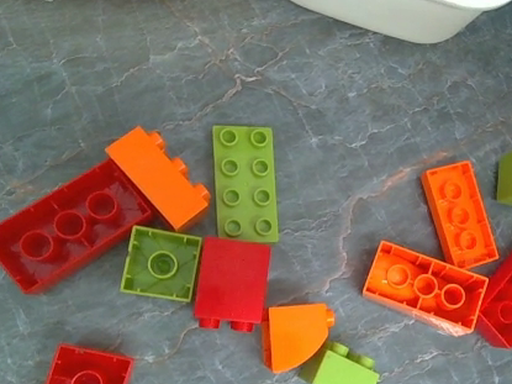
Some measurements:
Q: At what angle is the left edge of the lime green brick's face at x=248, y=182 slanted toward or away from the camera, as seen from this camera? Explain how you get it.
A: Normal (right, down, forward): (0.09, -0.25, -0.96)
Result: toward by 5°
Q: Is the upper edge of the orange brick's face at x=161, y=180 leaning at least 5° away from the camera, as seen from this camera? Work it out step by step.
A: Normal (right, down, forward): (0.13, -0.23, -0.96)
Result: yep
